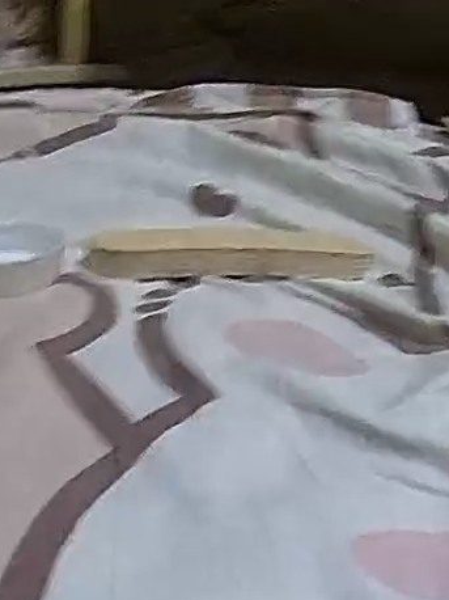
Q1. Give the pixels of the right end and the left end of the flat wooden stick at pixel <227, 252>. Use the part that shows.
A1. <374, 260> and <79, 258>

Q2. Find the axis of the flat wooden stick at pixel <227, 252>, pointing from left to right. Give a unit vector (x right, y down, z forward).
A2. x=0.91, y=-0.03, z=0.41

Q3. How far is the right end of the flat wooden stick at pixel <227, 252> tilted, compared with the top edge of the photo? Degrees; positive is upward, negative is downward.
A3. 0

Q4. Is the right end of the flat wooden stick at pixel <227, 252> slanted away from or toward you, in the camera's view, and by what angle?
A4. Away from me by 25°.

